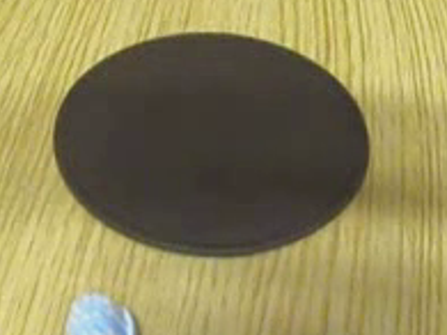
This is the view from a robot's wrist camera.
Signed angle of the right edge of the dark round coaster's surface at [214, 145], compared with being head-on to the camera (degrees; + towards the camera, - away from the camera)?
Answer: -3
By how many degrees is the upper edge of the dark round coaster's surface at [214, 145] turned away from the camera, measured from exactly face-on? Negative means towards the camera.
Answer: 41
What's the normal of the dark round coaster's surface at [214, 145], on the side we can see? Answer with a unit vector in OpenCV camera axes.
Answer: [0.05, -0.63, -0.78]
